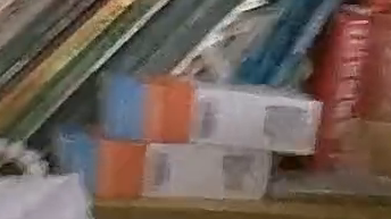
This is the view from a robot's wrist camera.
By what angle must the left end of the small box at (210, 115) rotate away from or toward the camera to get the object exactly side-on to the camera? Turn it away from the camera by 16 degrees
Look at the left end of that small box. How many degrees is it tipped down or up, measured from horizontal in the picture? Up by 6 degrees
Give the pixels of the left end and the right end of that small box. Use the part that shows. (102, 106) and (319, 128)
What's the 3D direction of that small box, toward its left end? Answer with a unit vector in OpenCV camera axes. x=-0.97, y=-0.07, z=-0.25
